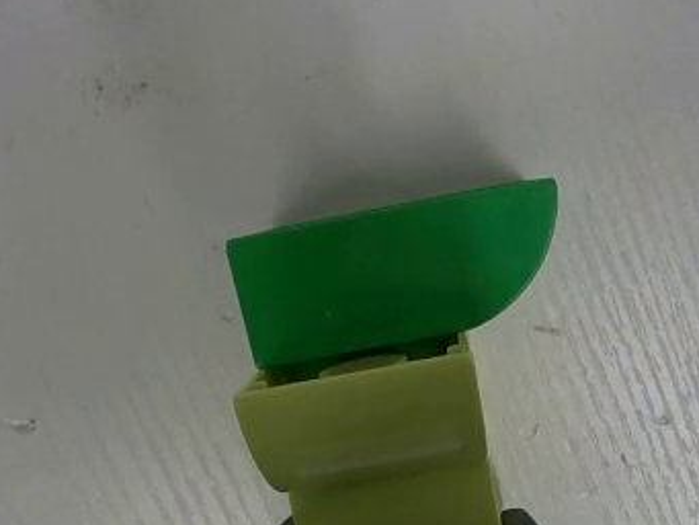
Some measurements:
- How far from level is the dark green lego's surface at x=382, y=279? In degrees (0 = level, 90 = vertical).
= 2 deg
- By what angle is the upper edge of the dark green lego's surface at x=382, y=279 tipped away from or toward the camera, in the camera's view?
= toward by 6 deg
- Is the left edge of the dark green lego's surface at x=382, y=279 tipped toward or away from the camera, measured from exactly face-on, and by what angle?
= away by 3 deg
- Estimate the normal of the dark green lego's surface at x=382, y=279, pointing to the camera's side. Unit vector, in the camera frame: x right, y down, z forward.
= x=-0.09, y=0.09, z=-0.99
